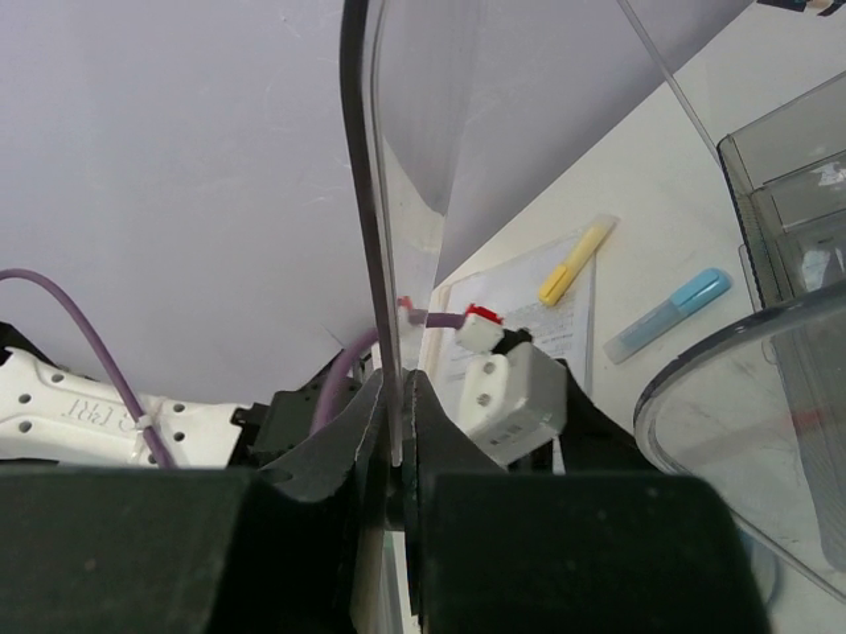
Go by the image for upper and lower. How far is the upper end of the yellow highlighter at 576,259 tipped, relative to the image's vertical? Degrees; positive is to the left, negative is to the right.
-39
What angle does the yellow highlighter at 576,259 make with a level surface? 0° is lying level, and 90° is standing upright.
9 deg.
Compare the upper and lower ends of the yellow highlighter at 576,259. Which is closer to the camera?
The lower end.
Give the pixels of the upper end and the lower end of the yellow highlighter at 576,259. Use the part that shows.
611,214 and 542,302
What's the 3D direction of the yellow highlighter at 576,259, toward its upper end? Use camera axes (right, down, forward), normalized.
x=0.64, y=-0.76, z=0.15
